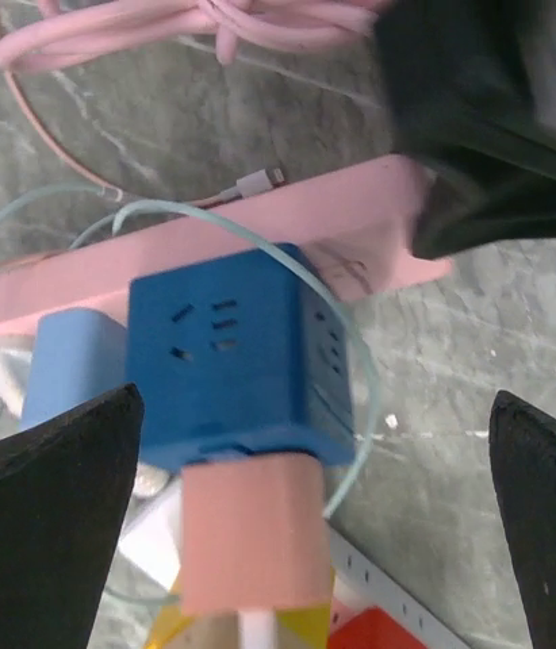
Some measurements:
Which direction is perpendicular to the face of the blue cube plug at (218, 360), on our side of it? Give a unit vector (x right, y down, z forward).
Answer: x=-0.39, y=-0.36, z=-0.85
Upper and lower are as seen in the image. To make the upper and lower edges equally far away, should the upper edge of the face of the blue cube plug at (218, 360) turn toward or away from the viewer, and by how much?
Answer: Turn it toward the viewer by 21 degrees.
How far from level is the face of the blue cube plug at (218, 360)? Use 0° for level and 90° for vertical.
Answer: 42 degrees.
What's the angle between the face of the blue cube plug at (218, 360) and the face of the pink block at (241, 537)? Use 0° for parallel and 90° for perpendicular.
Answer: 8 degrees.
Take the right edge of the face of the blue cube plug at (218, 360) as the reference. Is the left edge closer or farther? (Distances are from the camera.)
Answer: Farther.
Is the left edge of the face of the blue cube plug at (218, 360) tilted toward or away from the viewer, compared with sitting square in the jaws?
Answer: Away.
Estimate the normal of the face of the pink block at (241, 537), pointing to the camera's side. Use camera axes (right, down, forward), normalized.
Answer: x=-0.29, y=-0.29, z=-0.91
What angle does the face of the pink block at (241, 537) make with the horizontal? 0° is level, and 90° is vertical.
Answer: 36 degrees.
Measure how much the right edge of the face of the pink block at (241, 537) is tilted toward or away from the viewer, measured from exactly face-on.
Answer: Toward by 20 degrees.
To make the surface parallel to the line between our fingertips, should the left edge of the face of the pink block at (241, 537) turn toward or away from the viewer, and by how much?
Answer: Turn it toward the viewer by 11 degrees.
